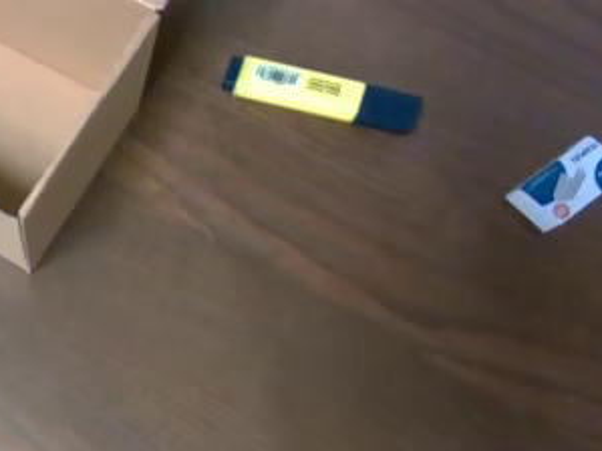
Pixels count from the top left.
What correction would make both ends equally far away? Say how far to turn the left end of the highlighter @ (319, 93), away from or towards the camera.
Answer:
turn it 7 degrees away from the camera
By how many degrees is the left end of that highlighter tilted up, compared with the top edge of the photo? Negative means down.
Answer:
15
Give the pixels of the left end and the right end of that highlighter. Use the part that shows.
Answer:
(227, 69) and (418, 119)
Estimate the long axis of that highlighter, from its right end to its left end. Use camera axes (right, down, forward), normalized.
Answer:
[-0.93, -0.34, -0.16]
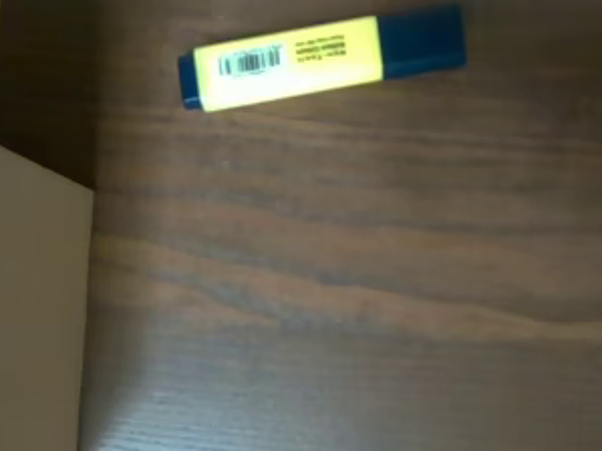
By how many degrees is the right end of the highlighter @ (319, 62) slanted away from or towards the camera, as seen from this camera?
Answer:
0 degrees
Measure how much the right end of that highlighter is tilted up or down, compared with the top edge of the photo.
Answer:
8 degrees up
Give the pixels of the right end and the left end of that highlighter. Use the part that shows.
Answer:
(465, 40) and (180, 83)
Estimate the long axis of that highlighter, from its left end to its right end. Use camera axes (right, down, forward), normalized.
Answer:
[0.99, -0.11, -0.06]
